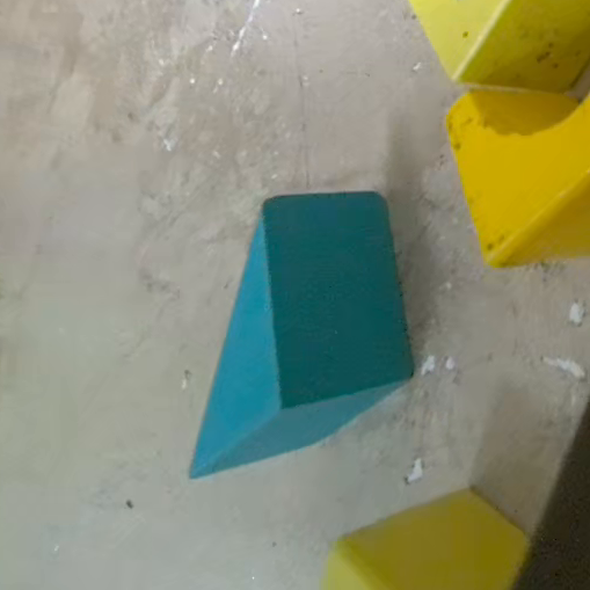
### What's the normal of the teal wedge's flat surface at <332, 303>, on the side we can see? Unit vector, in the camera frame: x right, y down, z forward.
(0.42, -0.31, -0.85)

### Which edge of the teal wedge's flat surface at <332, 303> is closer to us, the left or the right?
the left edge

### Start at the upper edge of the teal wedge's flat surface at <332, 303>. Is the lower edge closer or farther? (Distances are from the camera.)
closer

